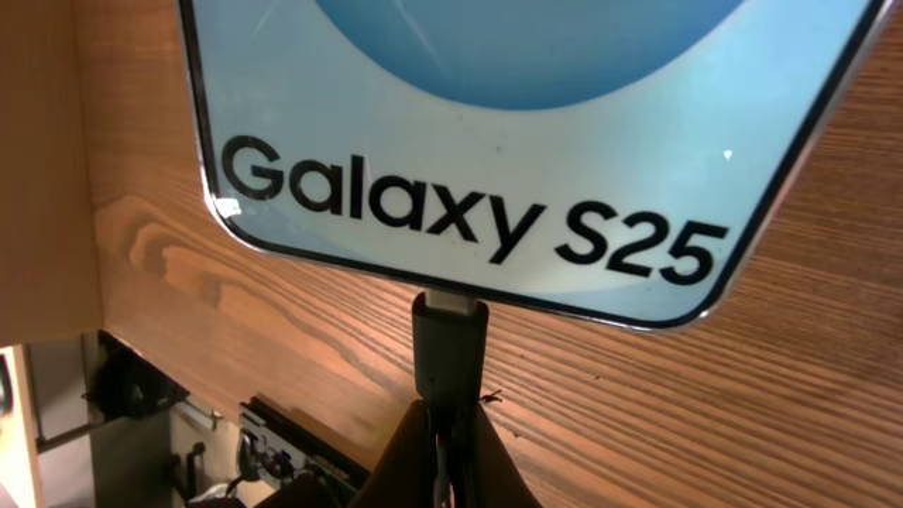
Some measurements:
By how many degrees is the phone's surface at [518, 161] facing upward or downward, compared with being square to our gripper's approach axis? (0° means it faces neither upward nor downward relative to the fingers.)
2° down.

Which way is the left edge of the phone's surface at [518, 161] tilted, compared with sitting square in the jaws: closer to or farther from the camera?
Farther.

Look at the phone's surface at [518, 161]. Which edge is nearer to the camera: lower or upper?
Upper.

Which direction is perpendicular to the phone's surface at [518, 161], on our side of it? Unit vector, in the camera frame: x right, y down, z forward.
[-0.15, 0.44, -0.88]

